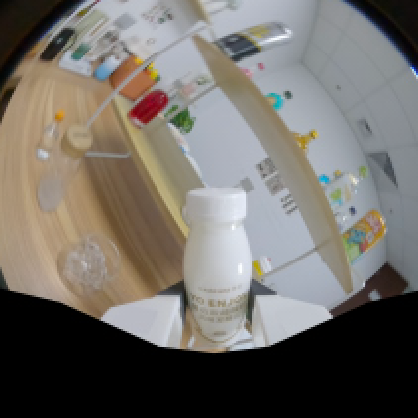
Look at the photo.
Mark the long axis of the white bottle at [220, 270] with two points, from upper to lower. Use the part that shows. [220, 189] and [219, 347]
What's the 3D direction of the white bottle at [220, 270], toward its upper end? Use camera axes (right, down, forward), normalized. (-0.01, -0.99, -0.14)
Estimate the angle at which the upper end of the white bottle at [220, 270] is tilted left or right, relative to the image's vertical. 0 degrees
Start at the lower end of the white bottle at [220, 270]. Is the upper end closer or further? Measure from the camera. closer
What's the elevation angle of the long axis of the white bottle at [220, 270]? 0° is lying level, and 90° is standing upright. 31 degrees
